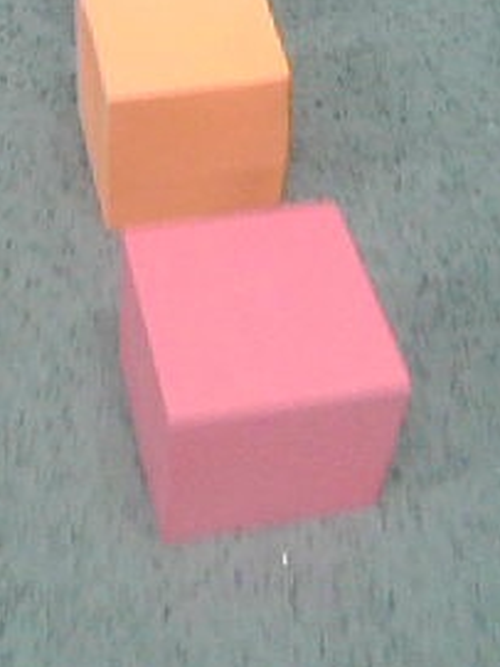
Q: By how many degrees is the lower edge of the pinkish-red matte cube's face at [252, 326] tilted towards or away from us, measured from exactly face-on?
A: 36 degrees towards
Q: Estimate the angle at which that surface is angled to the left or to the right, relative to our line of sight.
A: 6 degrees right
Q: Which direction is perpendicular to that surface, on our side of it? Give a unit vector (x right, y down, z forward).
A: [0.09, -0.58, -0.81]
